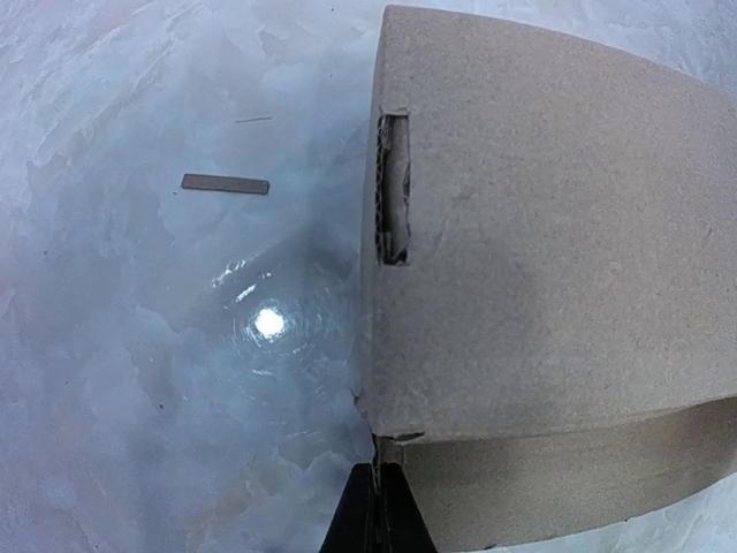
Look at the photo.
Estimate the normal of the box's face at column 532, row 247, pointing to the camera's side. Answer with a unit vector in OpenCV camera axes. x=-0.01, y=-0.16, z=-0.99
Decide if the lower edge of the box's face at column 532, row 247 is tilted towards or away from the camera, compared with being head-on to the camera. towards
